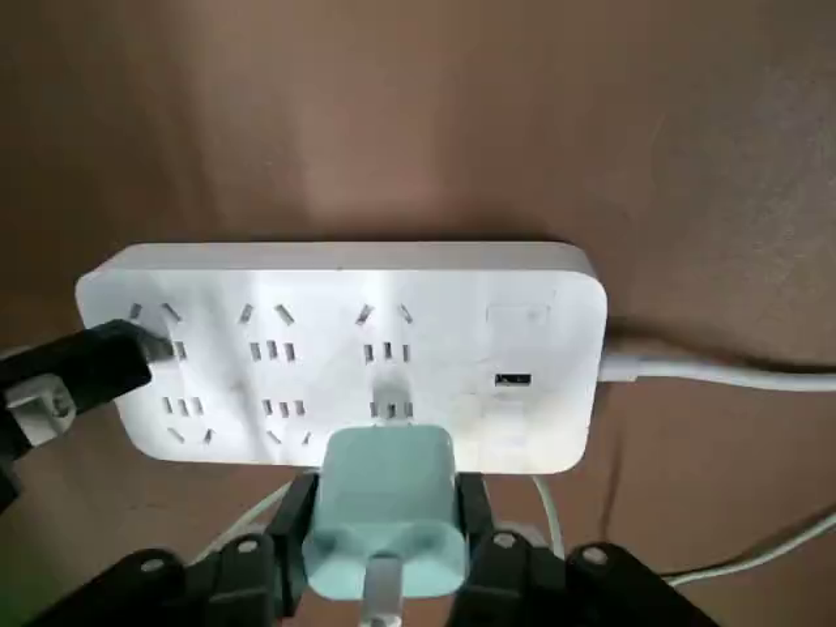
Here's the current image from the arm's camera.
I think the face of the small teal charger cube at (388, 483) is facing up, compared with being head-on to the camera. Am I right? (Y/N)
Y
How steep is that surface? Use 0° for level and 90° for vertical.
87°.
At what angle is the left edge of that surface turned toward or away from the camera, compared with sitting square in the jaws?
Away by 1°.
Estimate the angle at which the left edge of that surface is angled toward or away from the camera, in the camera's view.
Away by 4°.
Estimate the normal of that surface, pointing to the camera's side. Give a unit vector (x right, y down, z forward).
[-0.02, -0.91, -0.42]
